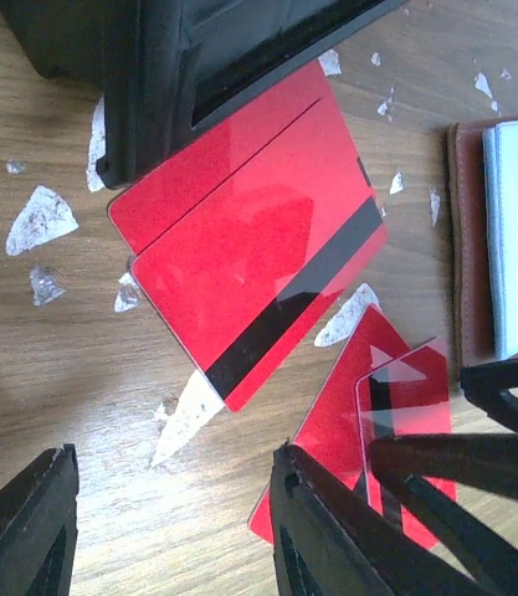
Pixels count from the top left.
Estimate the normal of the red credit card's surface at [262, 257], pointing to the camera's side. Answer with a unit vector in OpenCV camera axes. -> [0.65, 0.04, -0.76]
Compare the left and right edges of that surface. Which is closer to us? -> left
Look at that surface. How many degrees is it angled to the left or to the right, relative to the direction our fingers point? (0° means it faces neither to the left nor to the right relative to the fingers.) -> right by 33°
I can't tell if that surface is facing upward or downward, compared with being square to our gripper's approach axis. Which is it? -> up
